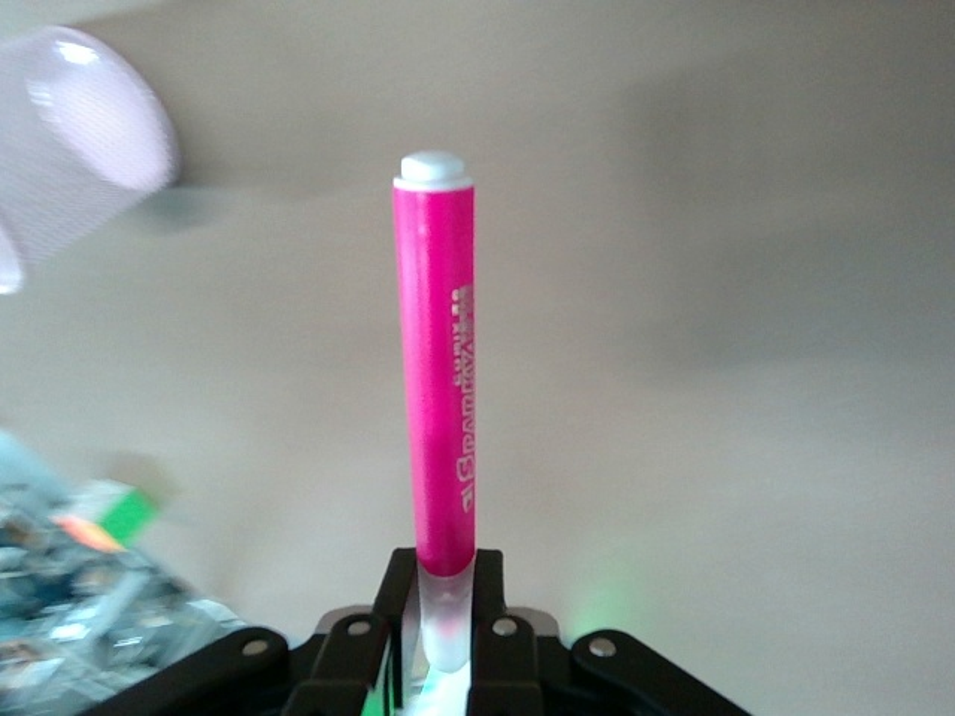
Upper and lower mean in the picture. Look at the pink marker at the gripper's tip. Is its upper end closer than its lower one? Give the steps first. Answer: Ends: upper column 427, row 152; lower column 452, row 670
Axis, lower to upper (right, down, forward): (-0.01, -0.89, -0.46)
Result: yes
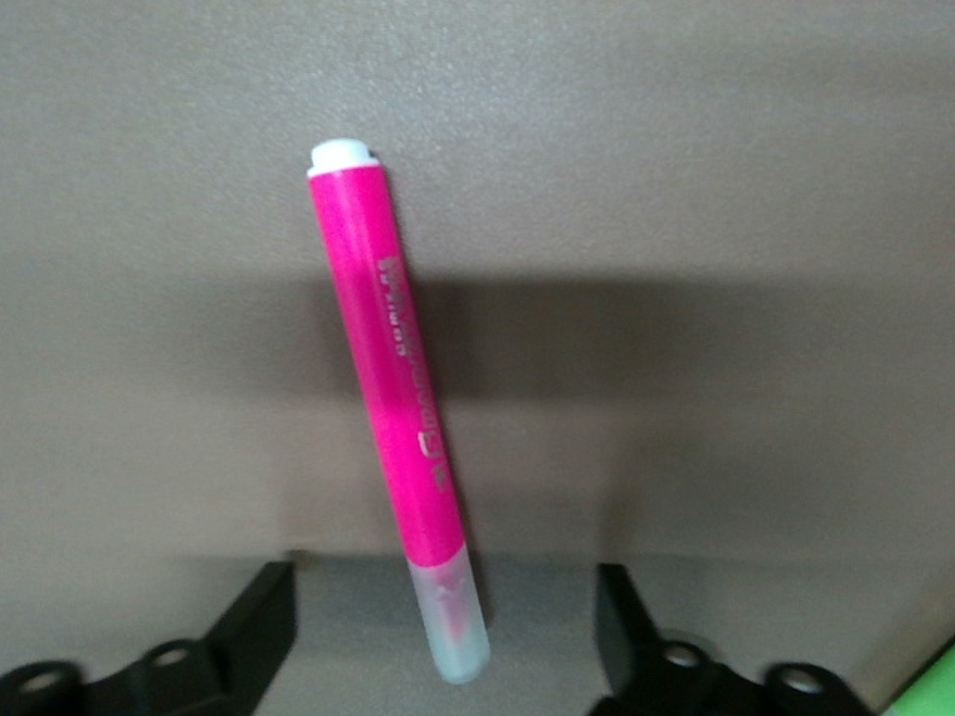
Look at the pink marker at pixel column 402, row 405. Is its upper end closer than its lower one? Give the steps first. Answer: Ends: upper column 342, row 137; lower column 466, row 681
Axis, lower to upper (right, down, forward): (-0.17, -0.95, -0.27)
Result: yes
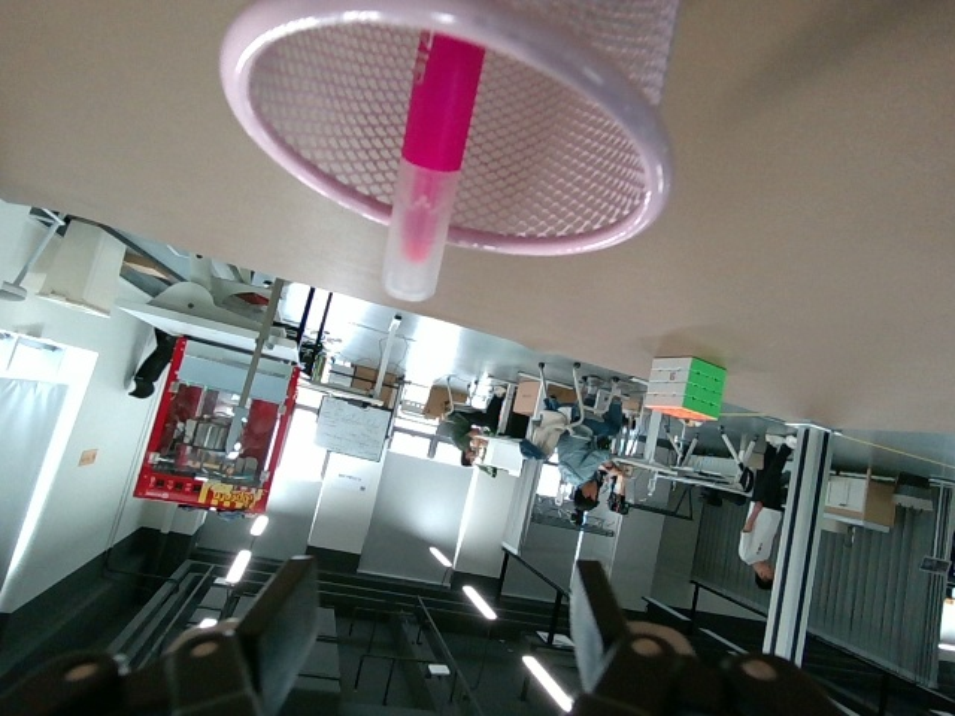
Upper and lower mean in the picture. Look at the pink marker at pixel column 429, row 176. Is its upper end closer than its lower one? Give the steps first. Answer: Ends: upper column 452, row 38; lower column 408, row 300
Axis, lower to upper (right, down, forward): (0.21, -0.80, -0.56)
Result: yes
